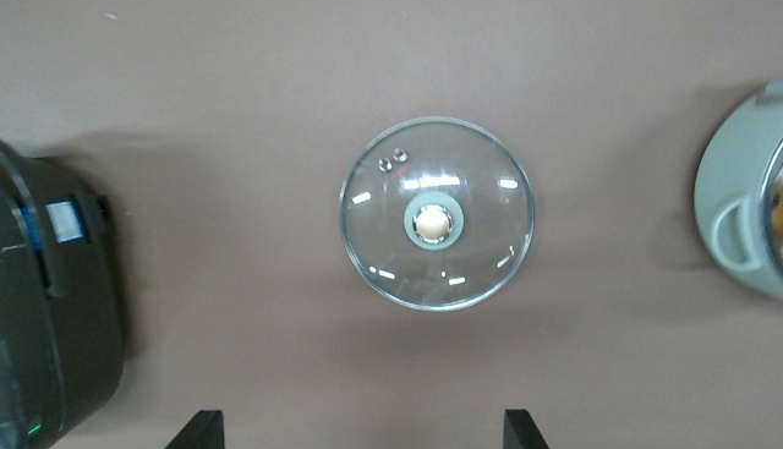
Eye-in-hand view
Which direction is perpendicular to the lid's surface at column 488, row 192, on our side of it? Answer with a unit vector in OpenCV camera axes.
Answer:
[-0.10, 0.16, -0.98]
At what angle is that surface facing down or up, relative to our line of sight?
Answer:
5 degrees down
